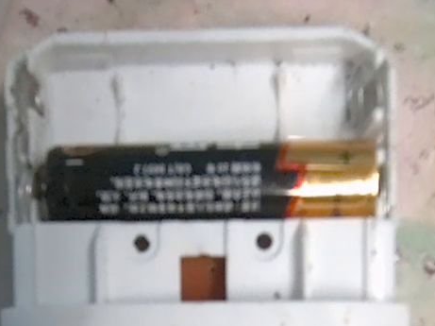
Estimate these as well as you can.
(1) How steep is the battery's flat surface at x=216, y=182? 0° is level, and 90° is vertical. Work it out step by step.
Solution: Normal (right, down, forward): x=0.01, y=-0.26, z=-0.97
Up: x=-0.03, y=-0.21, z=-0.98
Result: 4°
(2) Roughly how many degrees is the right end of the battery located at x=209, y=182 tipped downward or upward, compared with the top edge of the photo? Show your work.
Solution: Ends: right x=380, y=181; left x=37, y=183
Result: 0°
